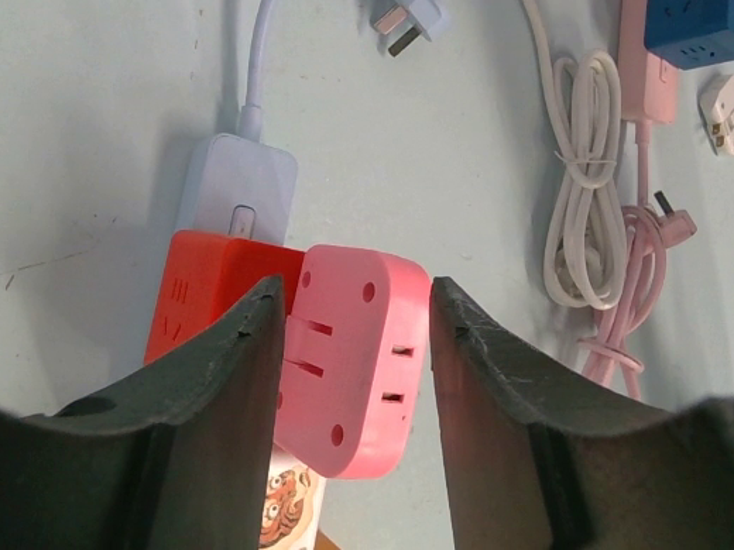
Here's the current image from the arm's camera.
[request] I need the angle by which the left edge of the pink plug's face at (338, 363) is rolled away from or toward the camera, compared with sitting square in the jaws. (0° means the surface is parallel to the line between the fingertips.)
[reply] away by 50°
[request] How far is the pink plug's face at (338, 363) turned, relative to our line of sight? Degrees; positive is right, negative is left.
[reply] -53
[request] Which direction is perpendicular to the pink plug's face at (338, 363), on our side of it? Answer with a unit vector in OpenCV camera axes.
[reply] (-0.77, -0.19, -0.61)
